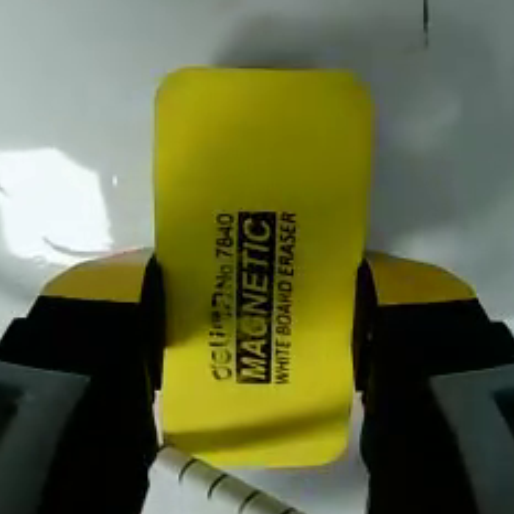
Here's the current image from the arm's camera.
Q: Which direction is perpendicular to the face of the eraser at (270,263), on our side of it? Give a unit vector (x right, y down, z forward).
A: x=0.02, y=0.26, z=-0.97
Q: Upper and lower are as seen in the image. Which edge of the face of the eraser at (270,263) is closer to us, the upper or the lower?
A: the upper edge
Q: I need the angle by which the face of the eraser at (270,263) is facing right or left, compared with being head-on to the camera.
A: 3 deg right
